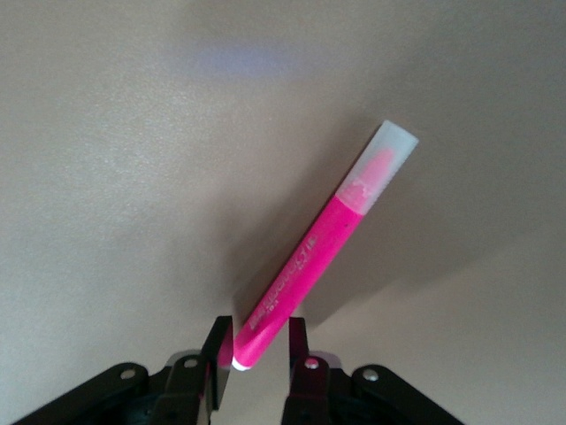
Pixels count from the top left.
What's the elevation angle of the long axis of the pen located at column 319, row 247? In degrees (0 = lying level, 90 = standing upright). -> 5 deg
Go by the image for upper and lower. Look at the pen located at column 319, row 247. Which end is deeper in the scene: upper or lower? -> lower
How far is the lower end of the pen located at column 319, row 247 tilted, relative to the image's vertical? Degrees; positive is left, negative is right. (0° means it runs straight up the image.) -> 36
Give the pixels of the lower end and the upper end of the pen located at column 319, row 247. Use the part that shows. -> column 233, row 366 and column 404, row 129
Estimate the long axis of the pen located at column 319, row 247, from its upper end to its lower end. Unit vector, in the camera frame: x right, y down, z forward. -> (-0.55, 0.81, 0.22)
